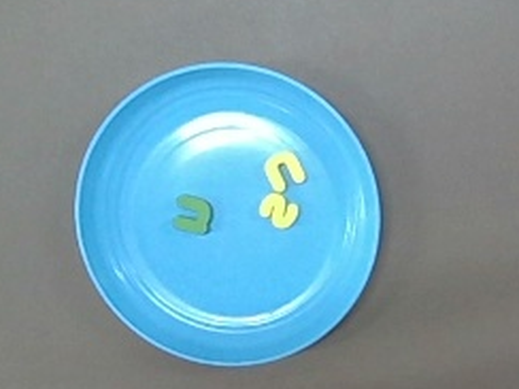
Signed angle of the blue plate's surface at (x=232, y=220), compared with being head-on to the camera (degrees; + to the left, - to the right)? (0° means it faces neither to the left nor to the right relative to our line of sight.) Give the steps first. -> Normal (right, down, forward): (-0.11, 0.07, -0.99)
Result: 8
